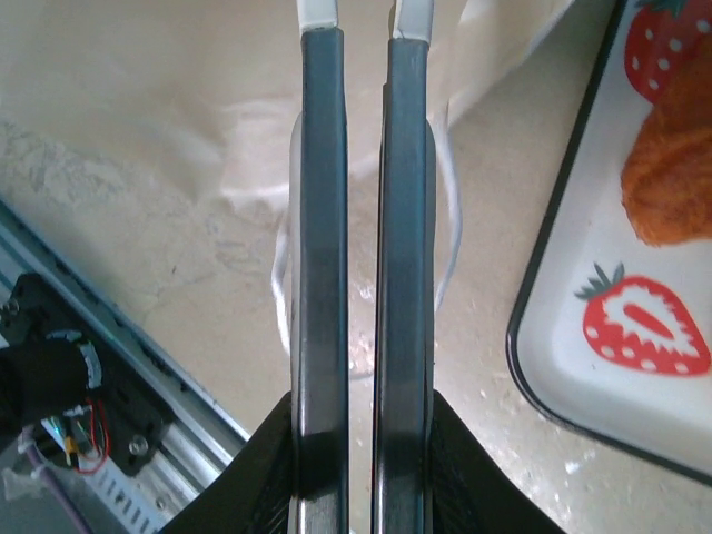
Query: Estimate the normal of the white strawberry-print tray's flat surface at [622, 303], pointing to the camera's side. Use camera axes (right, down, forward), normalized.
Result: (-0.37, 0.07, -0.93)
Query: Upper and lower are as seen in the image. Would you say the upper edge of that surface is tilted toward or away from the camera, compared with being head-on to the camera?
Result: Toward the camera.
